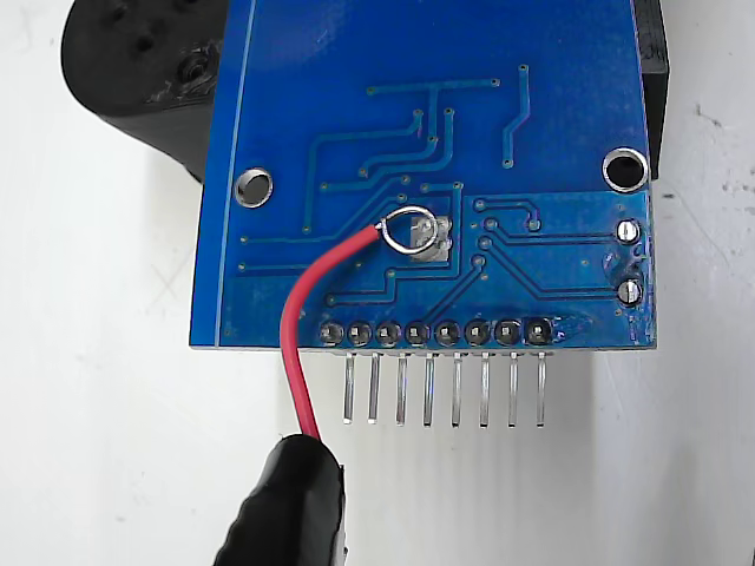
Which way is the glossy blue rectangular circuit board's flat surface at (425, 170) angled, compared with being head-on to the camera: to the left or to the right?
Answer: Left
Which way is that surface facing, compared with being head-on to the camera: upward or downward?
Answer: Up
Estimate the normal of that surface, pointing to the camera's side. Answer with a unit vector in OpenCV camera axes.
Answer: x=-0.24, y=-0.24, z=-0.94
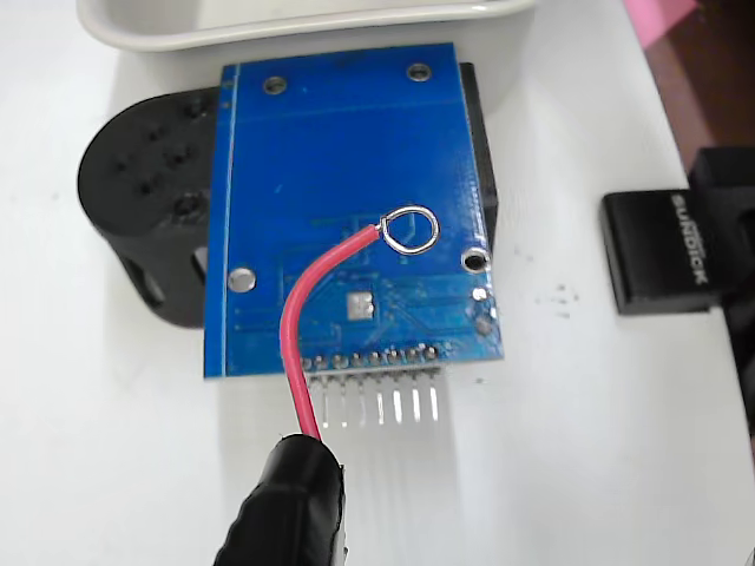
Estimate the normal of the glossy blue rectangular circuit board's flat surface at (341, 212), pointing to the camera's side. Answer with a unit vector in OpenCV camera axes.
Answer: x=-0.02, y=-0.51, z=-0.86
